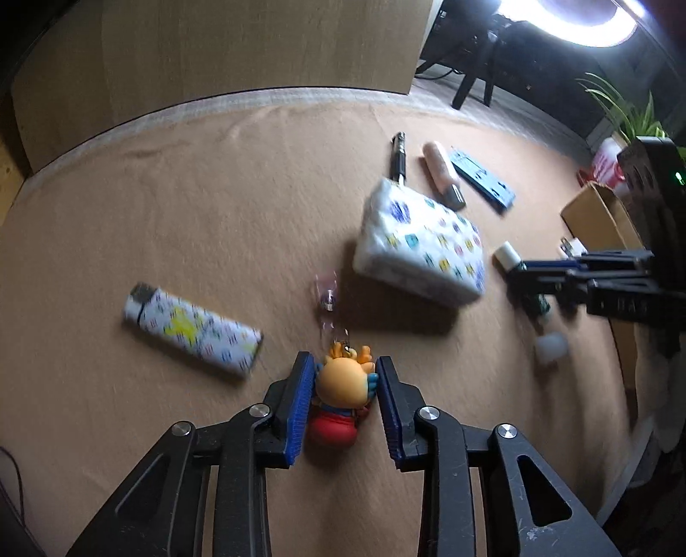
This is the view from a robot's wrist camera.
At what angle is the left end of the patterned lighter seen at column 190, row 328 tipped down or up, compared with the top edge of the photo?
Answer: up by 25 degrees
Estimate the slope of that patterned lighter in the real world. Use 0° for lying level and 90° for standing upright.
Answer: 0 degrees
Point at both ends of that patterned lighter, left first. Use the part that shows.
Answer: column 128, row 296 and column 256, row 356
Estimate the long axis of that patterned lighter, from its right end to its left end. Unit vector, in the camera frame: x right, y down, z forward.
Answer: (-0.95, -0.32, -0.02)
